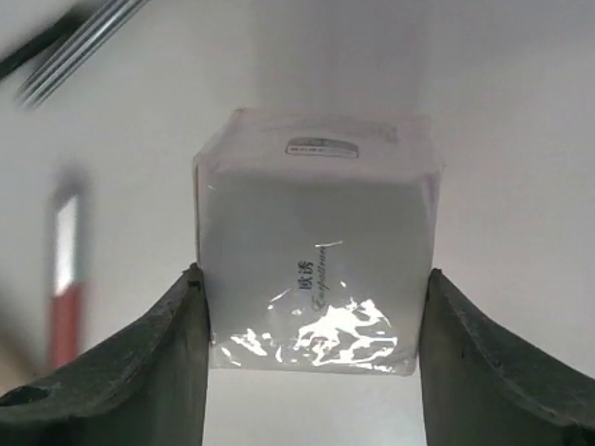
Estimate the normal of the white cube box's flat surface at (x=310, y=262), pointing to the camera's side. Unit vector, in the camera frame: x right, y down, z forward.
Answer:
[-0.03, 0.36, -0.93]
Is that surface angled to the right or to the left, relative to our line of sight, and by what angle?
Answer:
0 degrees
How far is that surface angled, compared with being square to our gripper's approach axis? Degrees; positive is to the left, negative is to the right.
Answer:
-1
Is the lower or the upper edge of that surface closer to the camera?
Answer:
the upper edge
